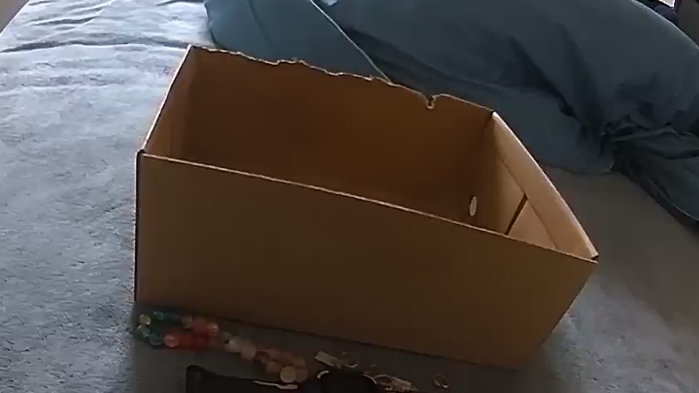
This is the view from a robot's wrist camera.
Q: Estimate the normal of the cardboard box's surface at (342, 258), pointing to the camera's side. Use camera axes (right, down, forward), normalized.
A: (0.08, 0.55, -0.83)
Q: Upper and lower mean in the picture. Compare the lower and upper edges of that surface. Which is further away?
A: the lower edge
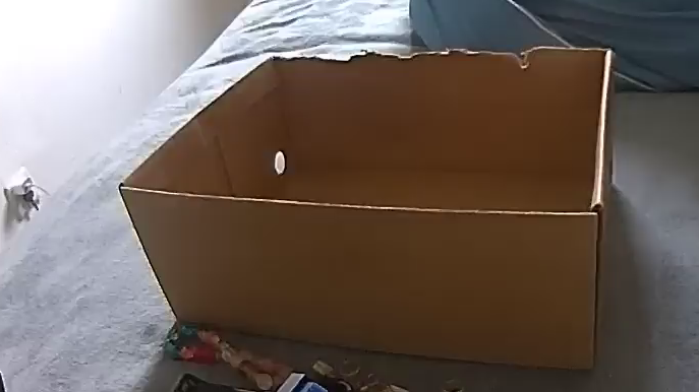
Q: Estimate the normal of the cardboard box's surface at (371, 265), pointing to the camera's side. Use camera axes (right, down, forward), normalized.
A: (-0.38, 0.56, -0.73)
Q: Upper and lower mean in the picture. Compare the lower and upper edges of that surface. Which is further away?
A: the lower edge
